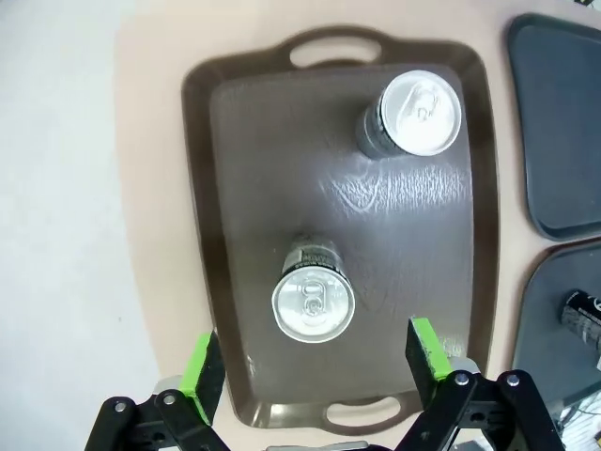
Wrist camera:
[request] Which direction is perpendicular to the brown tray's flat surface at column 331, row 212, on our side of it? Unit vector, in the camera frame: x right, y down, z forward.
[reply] (-0.03, 0.17, -0.99)
